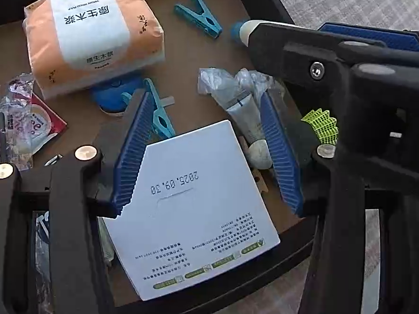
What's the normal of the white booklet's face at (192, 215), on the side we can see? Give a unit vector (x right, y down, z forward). [0.27, -0.07, -0.96]
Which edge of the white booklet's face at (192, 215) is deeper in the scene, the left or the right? Right
